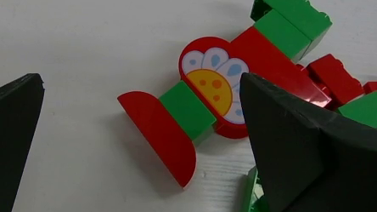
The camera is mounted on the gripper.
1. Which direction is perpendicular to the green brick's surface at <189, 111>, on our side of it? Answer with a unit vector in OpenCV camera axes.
[-0.02, -0.29, -0.96]
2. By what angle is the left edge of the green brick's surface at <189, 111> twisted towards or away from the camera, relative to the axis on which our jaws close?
7 degrees away from the camera
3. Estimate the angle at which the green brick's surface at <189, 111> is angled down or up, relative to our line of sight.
16 degrees up
